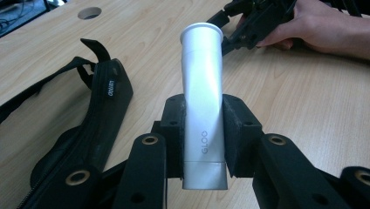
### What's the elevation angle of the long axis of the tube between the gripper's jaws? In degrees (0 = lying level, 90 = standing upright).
15 degrees

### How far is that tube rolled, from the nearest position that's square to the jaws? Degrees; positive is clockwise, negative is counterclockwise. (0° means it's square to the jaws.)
2

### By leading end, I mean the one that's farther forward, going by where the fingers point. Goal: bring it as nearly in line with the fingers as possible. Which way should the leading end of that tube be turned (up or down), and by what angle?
Turn it 53 degrees down

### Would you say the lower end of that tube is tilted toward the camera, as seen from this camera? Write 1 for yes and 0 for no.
1

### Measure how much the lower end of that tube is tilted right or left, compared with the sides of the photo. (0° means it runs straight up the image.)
0 degrees

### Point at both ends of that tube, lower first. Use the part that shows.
<203, 189> and <201, 22>

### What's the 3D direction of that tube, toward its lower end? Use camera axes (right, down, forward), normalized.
(-0.02, 0.94, -0.34)

